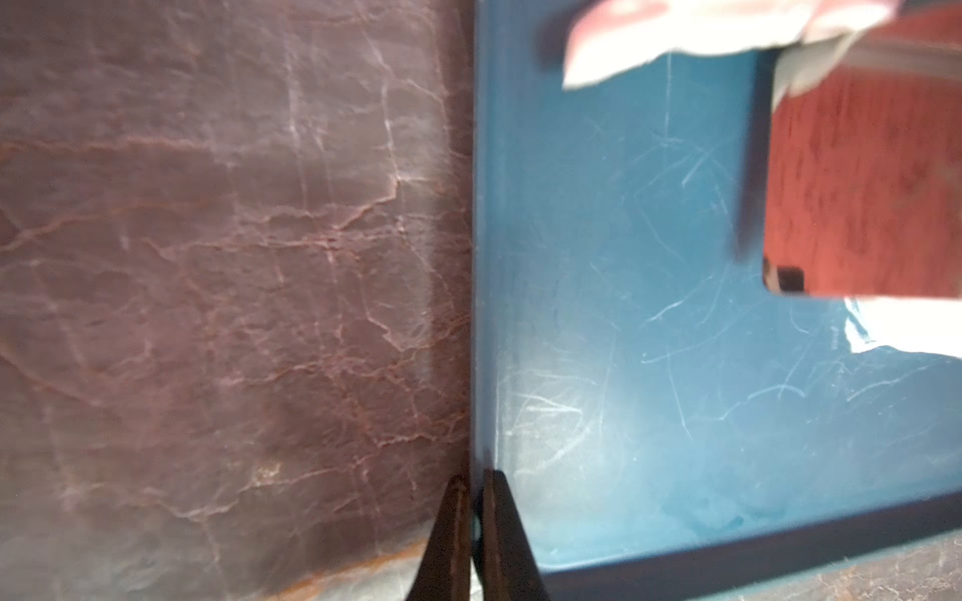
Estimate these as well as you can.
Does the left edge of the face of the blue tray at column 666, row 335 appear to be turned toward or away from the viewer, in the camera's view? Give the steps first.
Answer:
Normal (right, down, forward): (0.20, 0.15, -0.97)
Result: Toward the viewer.
